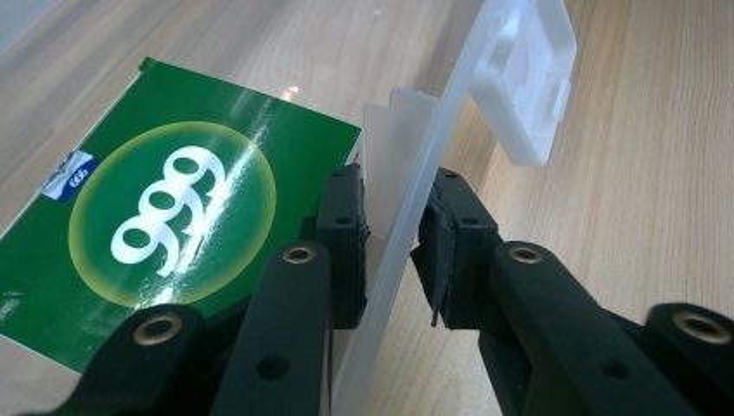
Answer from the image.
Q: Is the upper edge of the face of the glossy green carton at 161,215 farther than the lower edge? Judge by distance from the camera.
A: yes
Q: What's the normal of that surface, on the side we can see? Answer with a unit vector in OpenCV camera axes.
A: [0.03, -0.39, -0.92]
